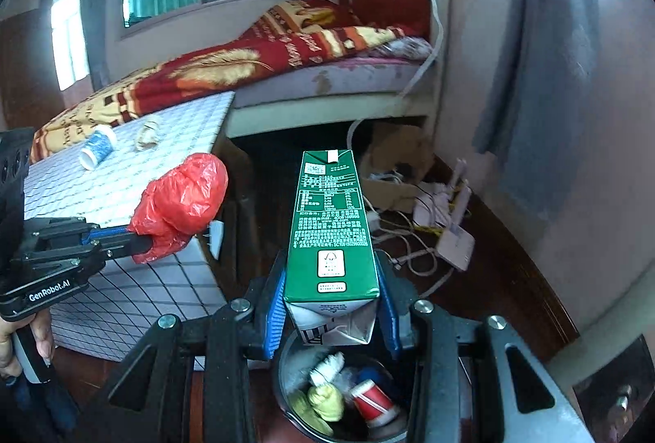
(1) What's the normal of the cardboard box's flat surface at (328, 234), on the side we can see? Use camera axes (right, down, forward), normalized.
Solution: x=-0.06, y=-0.75, z=-0.66
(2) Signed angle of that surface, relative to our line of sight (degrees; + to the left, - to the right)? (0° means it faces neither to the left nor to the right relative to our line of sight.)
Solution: 5
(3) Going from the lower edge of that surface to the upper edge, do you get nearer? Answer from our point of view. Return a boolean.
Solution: false
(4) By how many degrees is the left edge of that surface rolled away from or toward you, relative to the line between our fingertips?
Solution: 3° away from me
